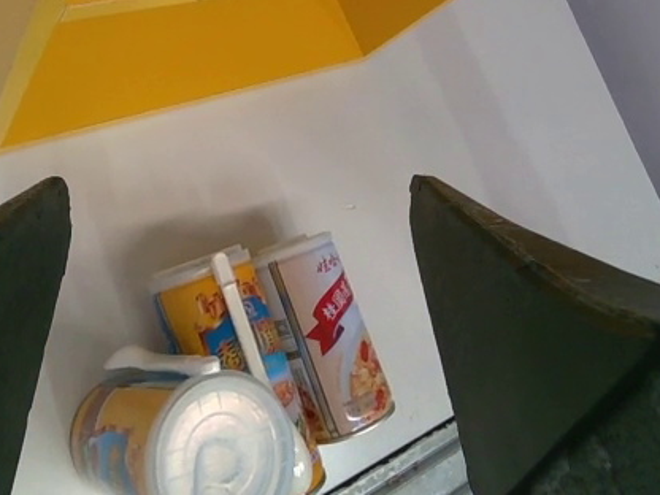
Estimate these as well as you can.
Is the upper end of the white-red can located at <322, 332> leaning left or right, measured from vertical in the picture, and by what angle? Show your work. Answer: Ends: upper <291, 240>; lower <357, 433>
Result: 19 degrees left
